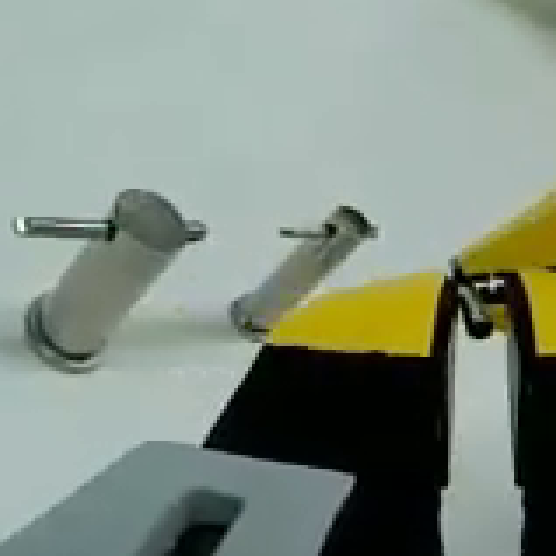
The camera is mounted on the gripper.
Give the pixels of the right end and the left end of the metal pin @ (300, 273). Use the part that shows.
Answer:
(361, 214) and (239, 330)
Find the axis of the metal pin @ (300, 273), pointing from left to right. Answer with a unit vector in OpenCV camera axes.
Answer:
(0.53, -0.53, -0.66)
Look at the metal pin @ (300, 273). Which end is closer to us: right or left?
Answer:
Right
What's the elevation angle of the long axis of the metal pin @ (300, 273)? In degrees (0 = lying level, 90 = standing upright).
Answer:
90 degrees
